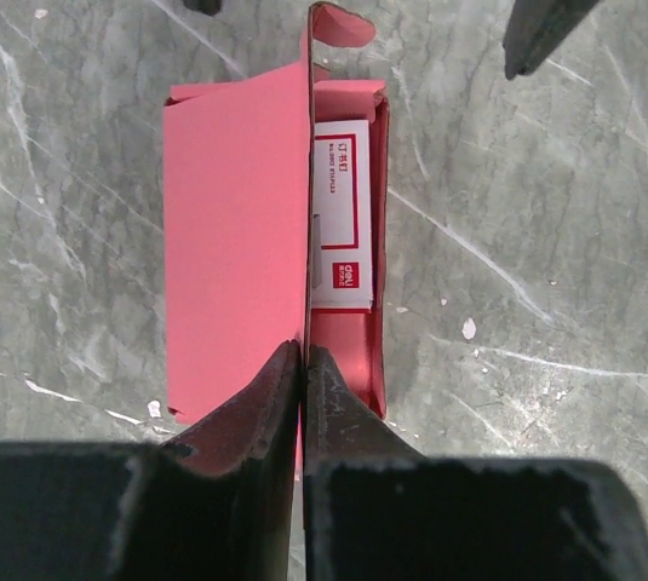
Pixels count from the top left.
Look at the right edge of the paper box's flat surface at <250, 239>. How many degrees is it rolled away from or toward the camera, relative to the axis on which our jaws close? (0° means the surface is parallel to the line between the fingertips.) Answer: Toward the camera by 34°.
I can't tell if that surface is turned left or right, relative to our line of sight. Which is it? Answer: Left.
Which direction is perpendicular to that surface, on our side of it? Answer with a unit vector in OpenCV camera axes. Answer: (-0.57, 0.07, -0.82)
